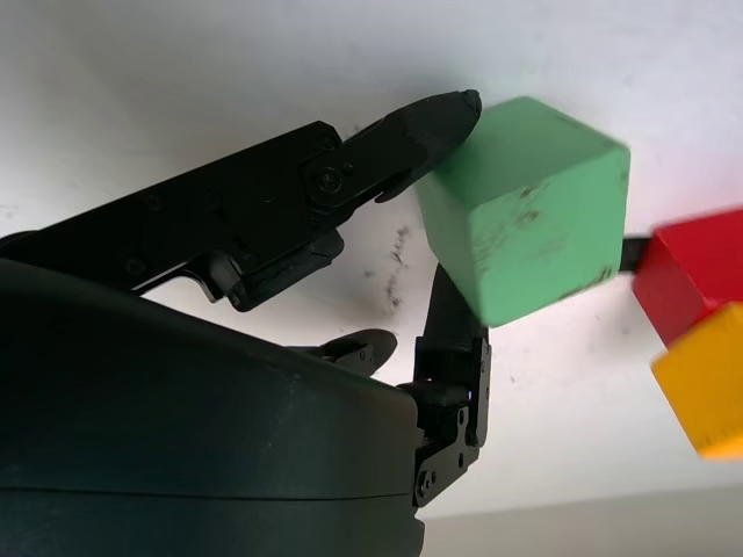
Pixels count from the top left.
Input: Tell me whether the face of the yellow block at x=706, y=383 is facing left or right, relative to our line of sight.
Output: Left
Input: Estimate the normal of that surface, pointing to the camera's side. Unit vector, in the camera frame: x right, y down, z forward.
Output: (-0.97, -0.05, -0.25)
